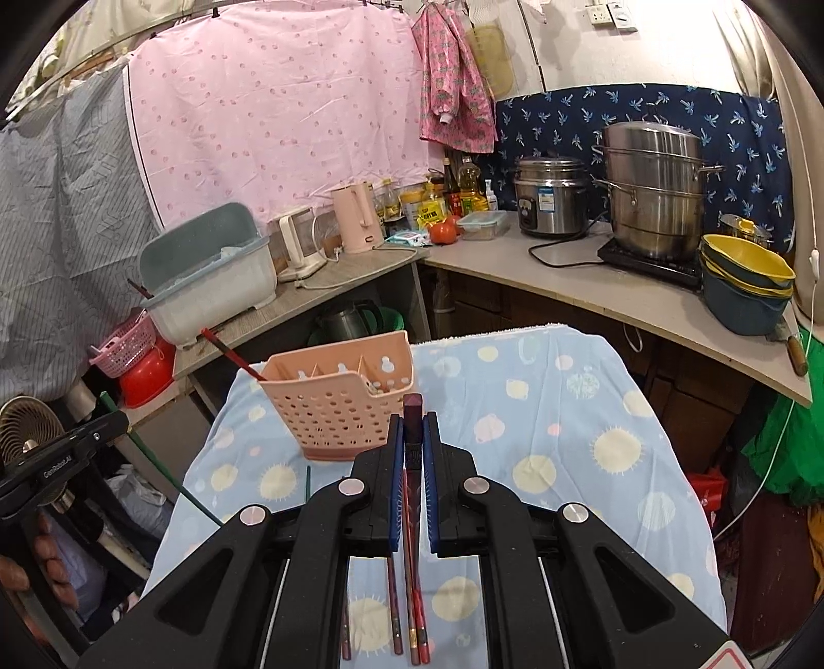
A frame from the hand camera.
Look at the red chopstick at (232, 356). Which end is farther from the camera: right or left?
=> Right
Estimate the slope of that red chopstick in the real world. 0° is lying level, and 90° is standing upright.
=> 72 deg
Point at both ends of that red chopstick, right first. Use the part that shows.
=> (264, 381) and (202, 329)
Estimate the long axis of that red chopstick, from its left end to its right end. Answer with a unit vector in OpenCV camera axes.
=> (0.42, 0.62, 0.67)
